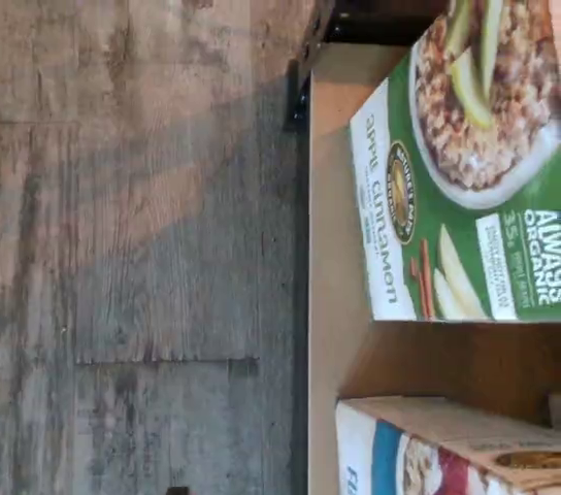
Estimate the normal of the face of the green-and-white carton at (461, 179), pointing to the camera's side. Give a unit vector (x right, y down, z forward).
x=-0.98, y=0.09, z=-0.17
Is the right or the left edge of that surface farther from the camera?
left
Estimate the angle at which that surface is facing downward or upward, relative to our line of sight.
7 degrees down
